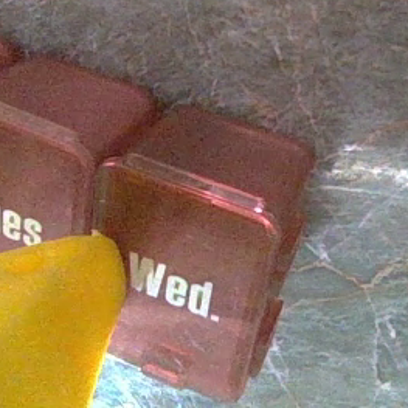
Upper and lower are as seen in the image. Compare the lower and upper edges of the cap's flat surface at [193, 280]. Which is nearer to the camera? upper
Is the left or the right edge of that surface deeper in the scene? left
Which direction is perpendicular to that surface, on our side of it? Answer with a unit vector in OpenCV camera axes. (-0.39, 0.54, -0.75)
